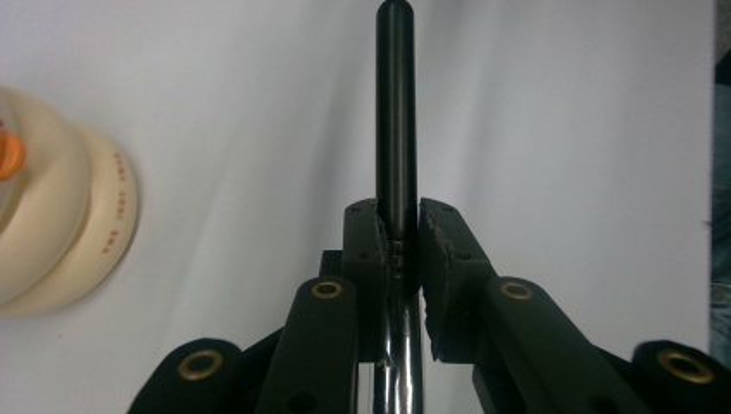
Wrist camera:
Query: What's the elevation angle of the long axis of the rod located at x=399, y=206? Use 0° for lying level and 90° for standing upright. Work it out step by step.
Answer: Ends: lower x=406, y=413; upper x=393, y=0
Axis, upper to lower (right, down, forward): x=0.02, y=0.99, z=-0.12
Up: x=-0.10, y=-0.24, z=-0.97
Result: 7°
